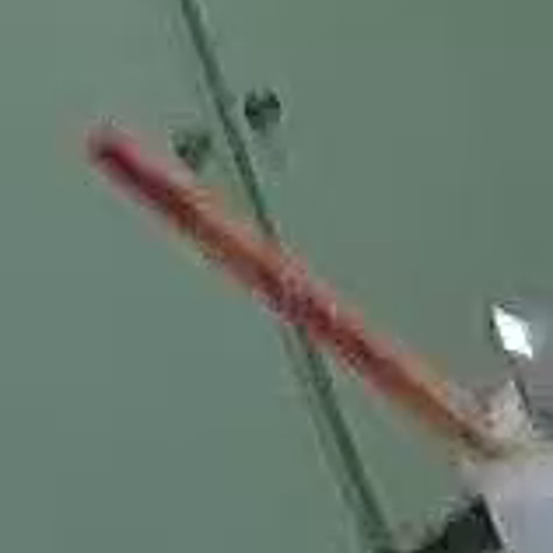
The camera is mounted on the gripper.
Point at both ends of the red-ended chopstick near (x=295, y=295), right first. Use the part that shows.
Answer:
(x=500, y=455) and (x=93, y=133)
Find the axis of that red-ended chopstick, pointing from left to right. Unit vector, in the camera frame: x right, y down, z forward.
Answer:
(0.76, 0.59, 0.29)
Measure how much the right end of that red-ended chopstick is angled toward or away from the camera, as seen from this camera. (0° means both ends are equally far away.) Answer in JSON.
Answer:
{"direction": "away", "degrees": 18}
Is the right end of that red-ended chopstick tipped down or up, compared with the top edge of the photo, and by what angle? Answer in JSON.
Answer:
{"direction": "down", "degrees": 38}
